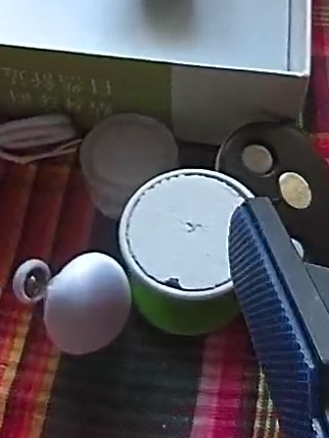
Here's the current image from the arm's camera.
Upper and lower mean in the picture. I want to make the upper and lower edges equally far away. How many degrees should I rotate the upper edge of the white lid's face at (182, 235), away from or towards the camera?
Turn it 27 degrees towards the camera

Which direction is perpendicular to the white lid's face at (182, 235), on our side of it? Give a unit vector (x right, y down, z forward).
x=-0.01, y=-0.48, z=-0.88

